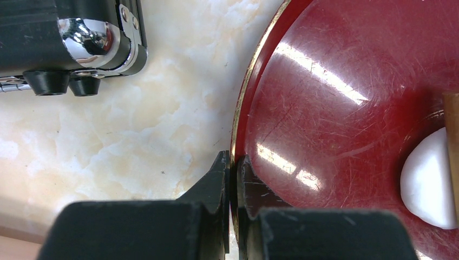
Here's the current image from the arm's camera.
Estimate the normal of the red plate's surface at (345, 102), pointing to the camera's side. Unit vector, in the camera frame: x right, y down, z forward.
(0.01, 0.13, -0.99)
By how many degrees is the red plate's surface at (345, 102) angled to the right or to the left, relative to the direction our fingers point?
to the right by 2°
